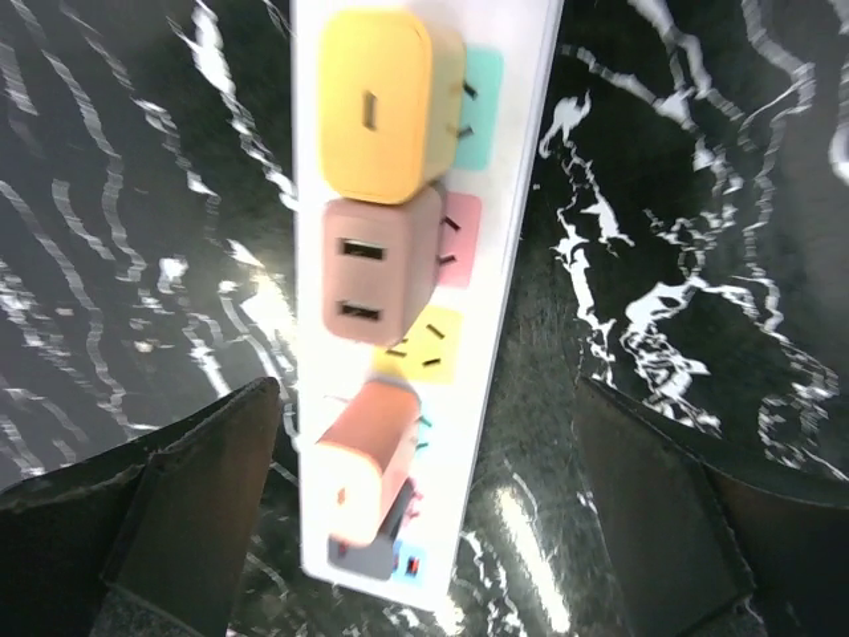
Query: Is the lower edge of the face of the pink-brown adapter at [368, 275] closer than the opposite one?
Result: No
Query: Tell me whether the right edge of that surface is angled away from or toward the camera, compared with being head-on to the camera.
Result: Toward
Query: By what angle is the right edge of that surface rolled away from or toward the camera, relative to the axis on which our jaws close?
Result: 12° toward
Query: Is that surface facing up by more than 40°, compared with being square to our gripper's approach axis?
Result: No
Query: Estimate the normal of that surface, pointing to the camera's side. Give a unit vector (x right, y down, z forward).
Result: (-0.22, 0.42, -0.88)
